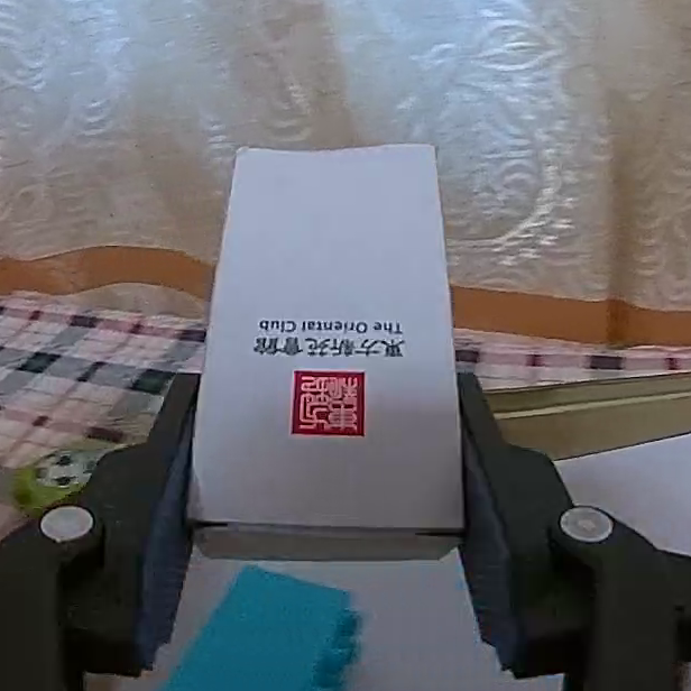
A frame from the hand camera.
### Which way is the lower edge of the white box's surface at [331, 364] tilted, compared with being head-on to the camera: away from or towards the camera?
Towards

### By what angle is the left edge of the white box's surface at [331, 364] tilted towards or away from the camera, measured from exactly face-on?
2 degrees away

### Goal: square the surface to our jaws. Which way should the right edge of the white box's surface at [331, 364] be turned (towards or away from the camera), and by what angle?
Turn it 2 degrees away from the camera

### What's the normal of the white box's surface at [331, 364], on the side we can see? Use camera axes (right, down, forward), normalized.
x=-0.01, y=-0.47, z=-0.88

